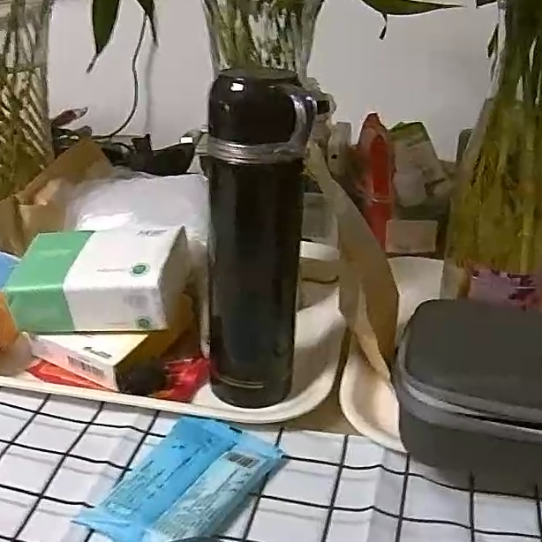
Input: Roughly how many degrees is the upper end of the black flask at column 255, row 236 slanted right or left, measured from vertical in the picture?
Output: right by 2°
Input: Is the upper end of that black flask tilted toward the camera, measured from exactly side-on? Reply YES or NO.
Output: YES
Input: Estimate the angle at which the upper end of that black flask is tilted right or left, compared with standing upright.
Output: right by 2°
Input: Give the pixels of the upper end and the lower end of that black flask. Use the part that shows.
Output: column 261, row 67 and column 249, row 407
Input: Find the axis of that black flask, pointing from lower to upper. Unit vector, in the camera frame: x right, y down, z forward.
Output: (0.05, -0.89, -0.46)
